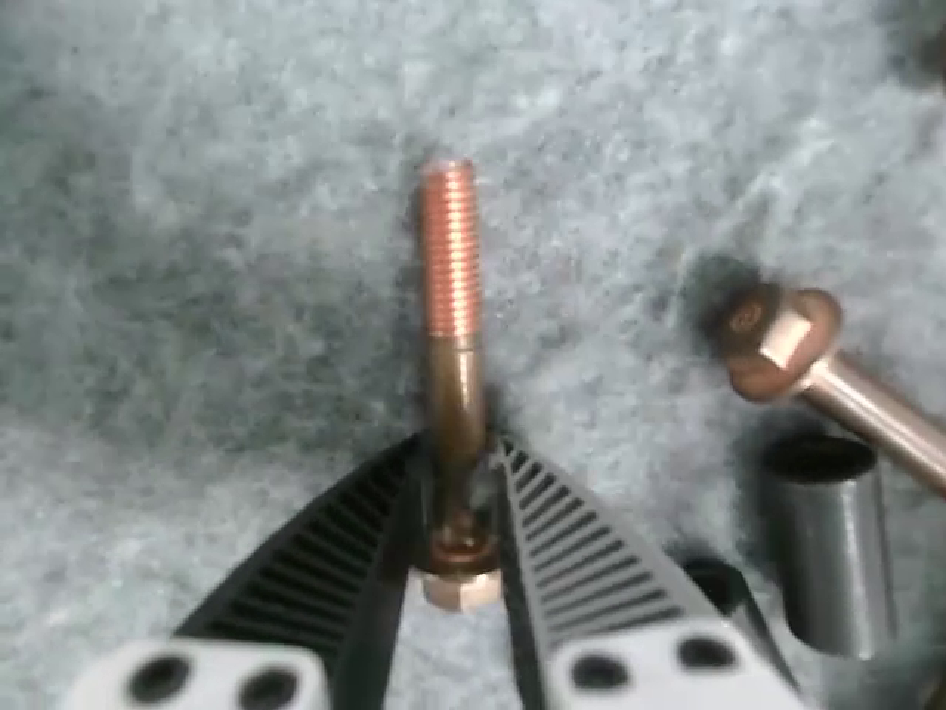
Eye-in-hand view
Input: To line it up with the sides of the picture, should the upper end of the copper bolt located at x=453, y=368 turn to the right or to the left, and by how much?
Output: Turn it 2 deg right.
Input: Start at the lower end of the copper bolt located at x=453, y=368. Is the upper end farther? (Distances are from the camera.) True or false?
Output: False.
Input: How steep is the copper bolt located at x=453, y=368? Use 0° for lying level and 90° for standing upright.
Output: 0 deg.
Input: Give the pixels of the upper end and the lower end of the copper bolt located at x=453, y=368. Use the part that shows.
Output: x=446, y=161 and x=460, y=578
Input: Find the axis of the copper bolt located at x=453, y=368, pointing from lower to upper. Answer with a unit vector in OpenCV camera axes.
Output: (-0.02, -0.95, -0.30)
